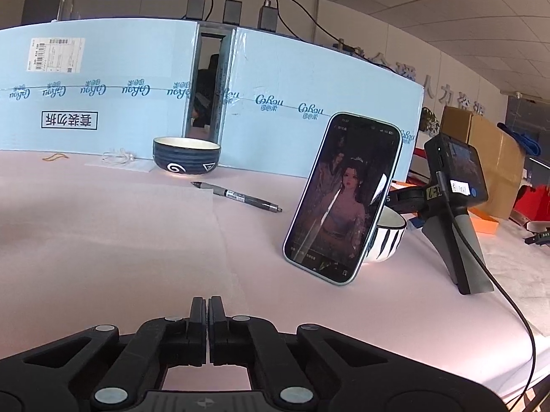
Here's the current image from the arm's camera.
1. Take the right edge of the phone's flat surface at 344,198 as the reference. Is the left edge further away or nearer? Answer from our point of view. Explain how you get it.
Normal (right, down, forward): (-0.40, -0.19, -0.90)
Result: further away
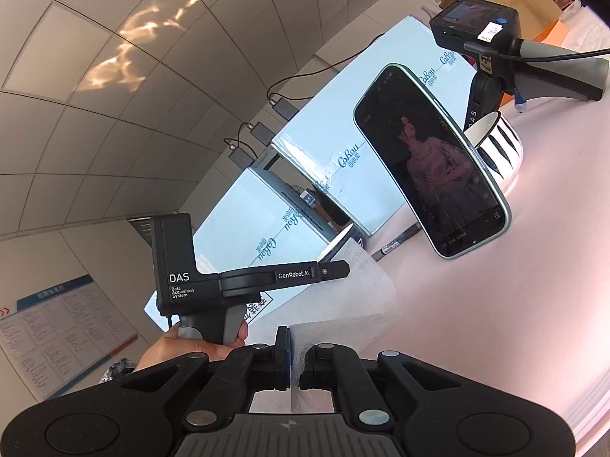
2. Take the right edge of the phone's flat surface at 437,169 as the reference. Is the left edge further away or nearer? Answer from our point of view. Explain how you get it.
Normal (right, down, forward): (-0.79, 0.29, -0.54)
Result: further away
